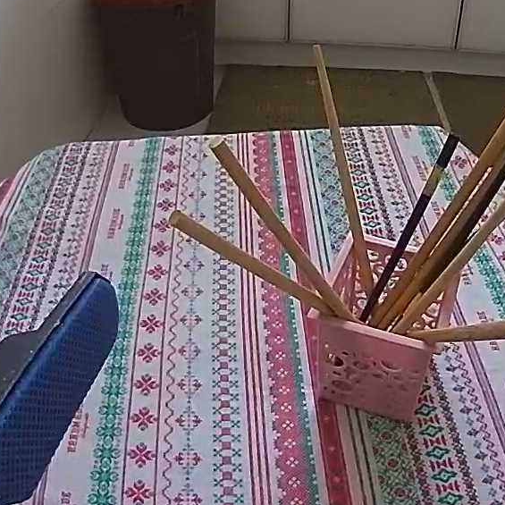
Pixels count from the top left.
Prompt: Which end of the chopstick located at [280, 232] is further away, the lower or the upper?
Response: The lower end

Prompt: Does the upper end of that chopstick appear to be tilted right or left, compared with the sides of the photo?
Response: Left

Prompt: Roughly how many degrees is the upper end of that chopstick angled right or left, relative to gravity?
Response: Left by 30°

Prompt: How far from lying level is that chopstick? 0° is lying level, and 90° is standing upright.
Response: 60°

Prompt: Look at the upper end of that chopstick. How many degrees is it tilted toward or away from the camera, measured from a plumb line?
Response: Away from the camera by 3°

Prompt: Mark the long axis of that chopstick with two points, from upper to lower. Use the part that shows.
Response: [213, 140] and [350, 322]

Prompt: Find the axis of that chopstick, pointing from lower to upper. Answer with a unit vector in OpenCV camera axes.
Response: [-0.53, -0.65, -0.55]

